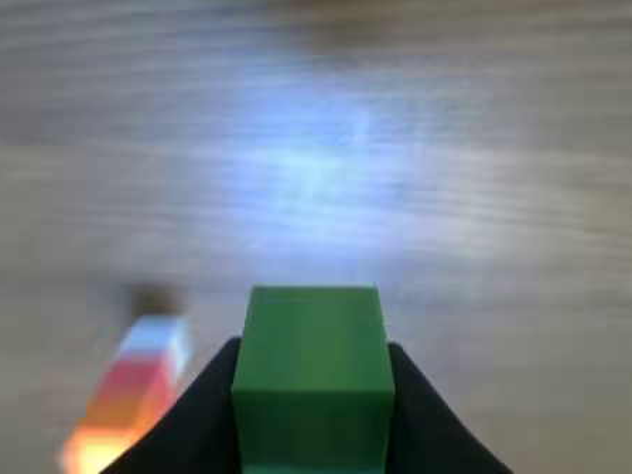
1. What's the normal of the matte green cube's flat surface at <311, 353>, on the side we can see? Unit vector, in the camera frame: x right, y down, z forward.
[0.00, -0.79, -0.62]
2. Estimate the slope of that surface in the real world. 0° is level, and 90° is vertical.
82 degrees
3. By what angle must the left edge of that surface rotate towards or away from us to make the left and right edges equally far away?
Turn it 1 degree towards us
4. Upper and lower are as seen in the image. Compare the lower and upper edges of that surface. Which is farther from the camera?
Upper
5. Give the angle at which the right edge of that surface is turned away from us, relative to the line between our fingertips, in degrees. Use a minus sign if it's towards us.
2
